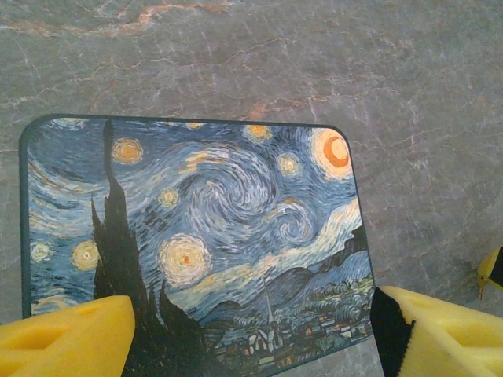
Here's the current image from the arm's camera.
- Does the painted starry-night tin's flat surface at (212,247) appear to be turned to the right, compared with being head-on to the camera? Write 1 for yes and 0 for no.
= 1
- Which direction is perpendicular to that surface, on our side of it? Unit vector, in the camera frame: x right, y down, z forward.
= (0.43, -0.18, -0.88)
